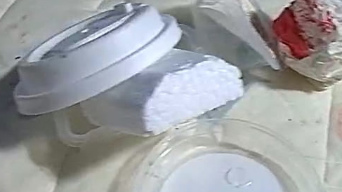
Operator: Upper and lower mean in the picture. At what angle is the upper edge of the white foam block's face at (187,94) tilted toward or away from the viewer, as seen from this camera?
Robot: toward by 7°
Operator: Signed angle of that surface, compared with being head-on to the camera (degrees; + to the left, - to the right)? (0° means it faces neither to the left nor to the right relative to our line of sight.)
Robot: -37
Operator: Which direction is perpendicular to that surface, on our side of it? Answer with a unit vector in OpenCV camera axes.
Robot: [0.57, 0.09, -0.82]
